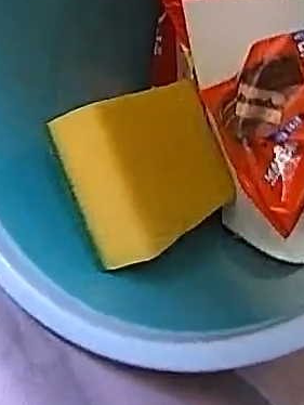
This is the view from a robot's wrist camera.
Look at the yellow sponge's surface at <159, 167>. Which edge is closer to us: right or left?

the left edge

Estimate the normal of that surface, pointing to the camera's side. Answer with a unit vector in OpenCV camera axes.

[0.67, -0.23, -0.70]

